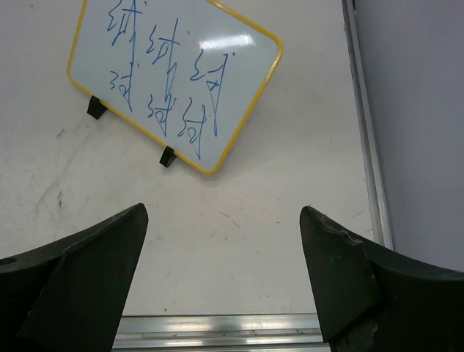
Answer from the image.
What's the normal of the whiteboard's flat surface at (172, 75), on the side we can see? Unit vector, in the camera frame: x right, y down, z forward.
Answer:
(-0.34, 0.26, -0.90)
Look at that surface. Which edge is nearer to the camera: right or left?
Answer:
The right edge.
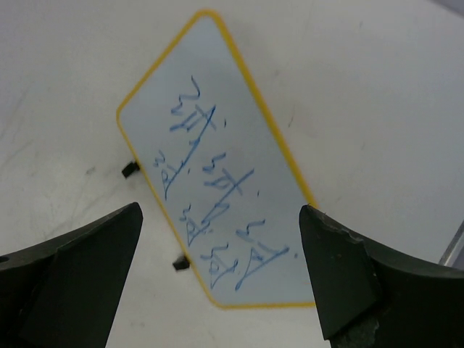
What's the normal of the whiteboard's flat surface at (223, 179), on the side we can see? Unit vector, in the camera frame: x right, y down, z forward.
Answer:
(-0.60, 0.30, -0.74)
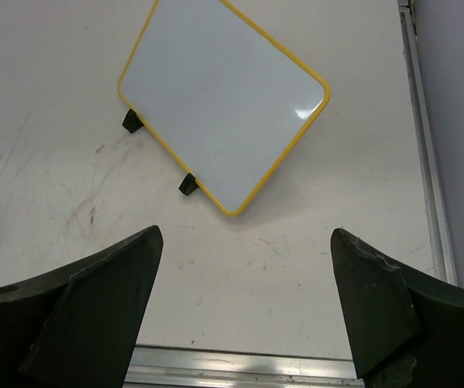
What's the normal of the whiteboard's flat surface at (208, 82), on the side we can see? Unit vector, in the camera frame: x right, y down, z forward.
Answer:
(-0.50, 0.13, -0.85)
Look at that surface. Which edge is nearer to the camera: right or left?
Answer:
The right edge.
